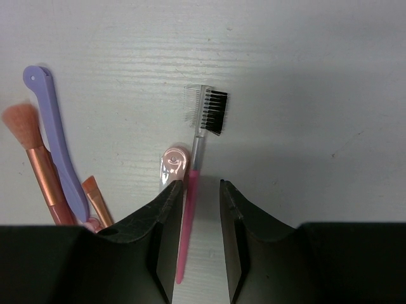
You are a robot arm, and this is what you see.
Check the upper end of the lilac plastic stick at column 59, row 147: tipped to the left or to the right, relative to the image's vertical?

to the left

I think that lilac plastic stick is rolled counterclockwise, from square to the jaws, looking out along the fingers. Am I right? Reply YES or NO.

YES

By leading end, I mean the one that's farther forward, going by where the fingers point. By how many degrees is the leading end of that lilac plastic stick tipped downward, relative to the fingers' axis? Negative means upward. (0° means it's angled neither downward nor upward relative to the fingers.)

-54

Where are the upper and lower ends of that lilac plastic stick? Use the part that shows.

column 35, row 66 and column 81, row 222

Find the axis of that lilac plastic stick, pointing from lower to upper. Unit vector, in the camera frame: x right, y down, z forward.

(-0.16, -0.96, -0.22)

